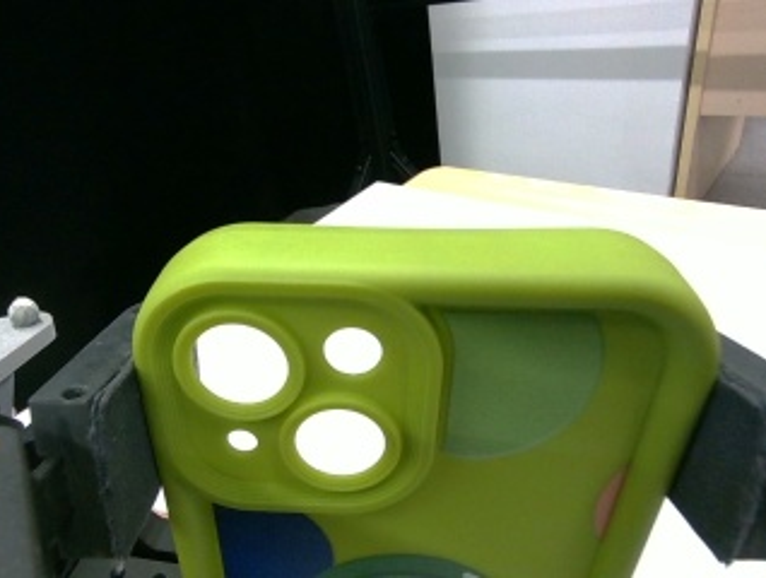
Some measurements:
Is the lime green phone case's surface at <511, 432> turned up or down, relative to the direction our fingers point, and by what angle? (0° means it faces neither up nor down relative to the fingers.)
6° down

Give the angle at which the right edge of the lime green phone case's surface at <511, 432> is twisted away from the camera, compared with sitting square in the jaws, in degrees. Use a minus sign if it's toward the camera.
-3

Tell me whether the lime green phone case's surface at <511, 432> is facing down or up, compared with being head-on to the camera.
Down

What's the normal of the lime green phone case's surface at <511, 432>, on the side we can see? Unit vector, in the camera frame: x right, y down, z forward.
x=0.02, y=0.39, z=-0.92

